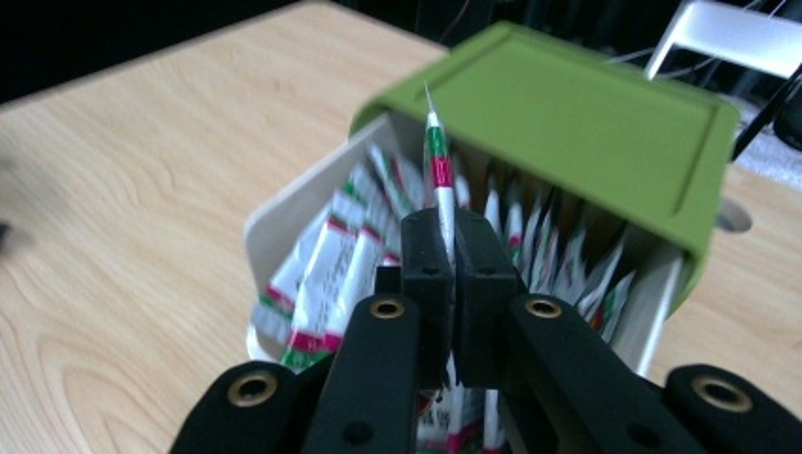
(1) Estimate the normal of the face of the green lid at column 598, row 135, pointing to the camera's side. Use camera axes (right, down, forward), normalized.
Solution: (0.08, -0.69, -0.72)
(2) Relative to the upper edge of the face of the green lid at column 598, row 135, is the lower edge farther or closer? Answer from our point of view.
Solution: closer
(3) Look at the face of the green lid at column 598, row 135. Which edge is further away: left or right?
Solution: the right edge
